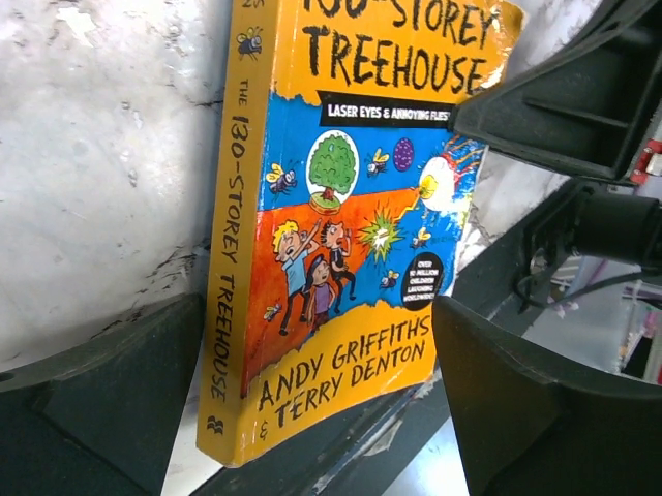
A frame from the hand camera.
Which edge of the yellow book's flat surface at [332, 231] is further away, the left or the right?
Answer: right
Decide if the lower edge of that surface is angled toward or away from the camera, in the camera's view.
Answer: away
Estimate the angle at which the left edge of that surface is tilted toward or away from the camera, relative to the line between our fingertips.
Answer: 43° toward
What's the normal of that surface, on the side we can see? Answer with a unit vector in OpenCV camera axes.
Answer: [0.68, 0.23, -0.70]
